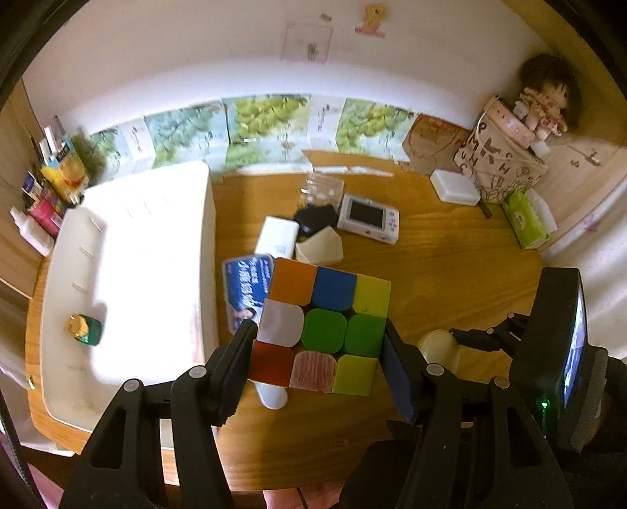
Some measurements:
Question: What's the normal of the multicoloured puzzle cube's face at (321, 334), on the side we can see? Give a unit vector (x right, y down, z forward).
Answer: (0.14, -0.24, -0.96)

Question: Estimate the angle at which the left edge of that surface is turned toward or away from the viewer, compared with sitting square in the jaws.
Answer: Toward by 7°.

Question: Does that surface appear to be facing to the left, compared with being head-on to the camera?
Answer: No.

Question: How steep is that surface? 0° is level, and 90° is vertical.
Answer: 13°.

